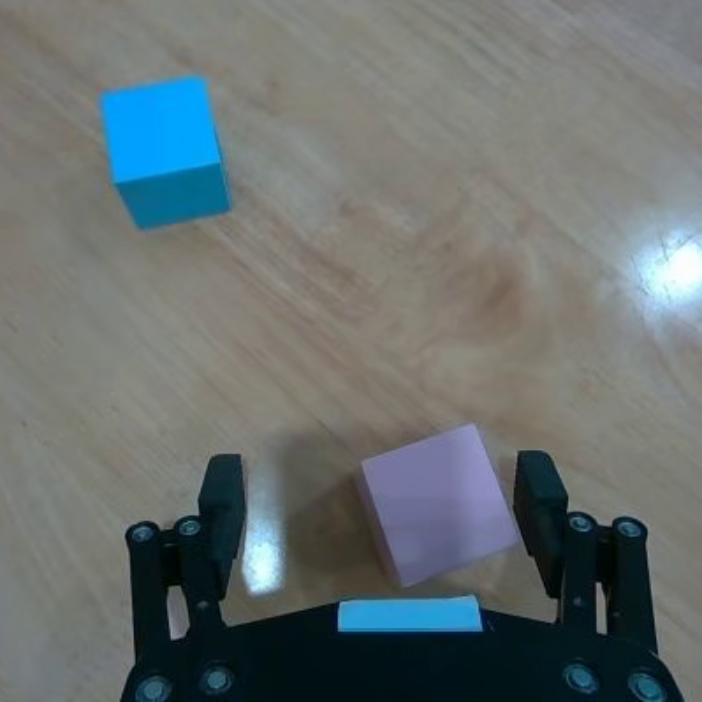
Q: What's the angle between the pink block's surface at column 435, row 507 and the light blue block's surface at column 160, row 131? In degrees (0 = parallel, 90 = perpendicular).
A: 3°.
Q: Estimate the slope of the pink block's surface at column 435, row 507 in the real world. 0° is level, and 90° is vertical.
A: 2°.
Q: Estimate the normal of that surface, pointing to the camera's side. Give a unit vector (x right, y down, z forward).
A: [0.04, -0.29, -0.96]
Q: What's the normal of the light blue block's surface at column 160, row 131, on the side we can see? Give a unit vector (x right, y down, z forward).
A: [0.06, -0.24, -0.97]
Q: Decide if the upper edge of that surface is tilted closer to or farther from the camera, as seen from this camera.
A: Farther.
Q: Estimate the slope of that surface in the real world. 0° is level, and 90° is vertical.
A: 1°.
